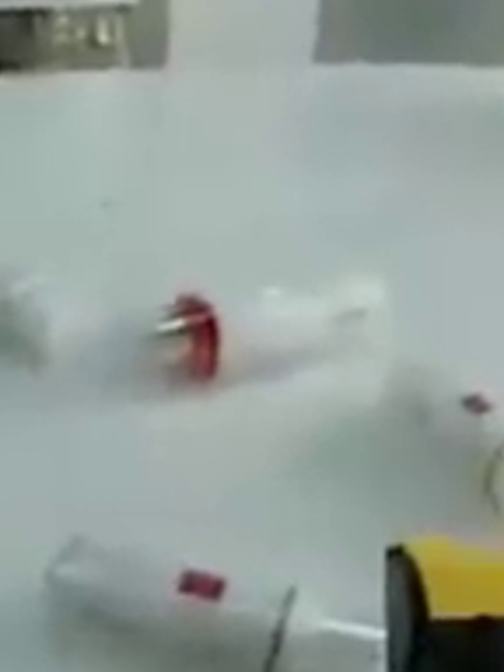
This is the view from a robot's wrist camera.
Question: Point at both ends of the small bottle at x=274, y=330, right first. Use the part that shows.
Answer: x=389, y=309 and x=157, y=350

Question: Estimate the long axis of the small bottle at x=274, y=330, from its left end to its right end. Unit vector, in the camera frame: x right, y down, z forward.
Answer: (0.87, -0.15, 0.47)

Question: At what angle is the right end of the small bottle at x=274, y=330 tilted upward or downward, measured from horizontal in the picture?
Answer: 10° upward

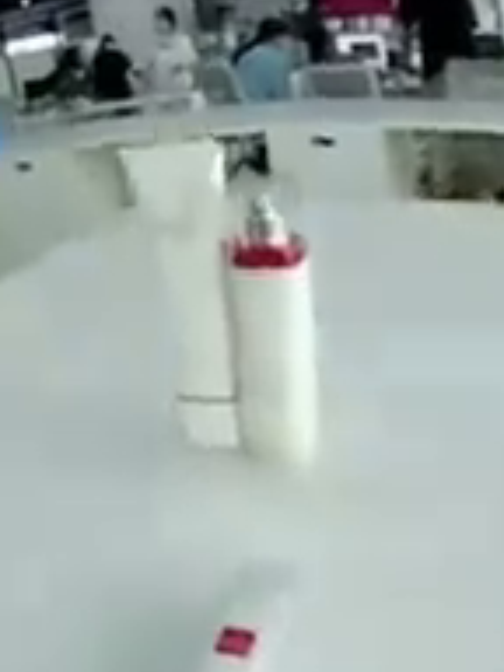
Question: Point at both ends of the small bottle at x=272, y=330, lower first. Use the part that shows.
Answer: x=279, y=467 and x=258, y=194

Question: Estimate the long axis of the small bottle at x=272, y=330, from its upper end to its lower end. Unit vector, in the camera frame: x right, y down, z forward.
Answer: (0.07, 0.95, 0.32)

